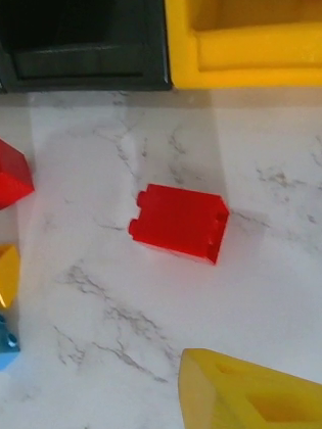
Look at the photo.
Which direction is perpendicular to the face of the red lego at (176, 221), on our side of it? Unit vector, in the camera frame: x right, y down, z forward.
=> x=-0.29, y=-0.24, z=-0.93
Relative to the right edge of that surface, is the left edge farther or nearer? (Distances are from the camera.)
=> Farther.
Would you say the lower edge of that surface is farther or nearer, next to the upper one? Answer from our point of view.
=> Nearer.
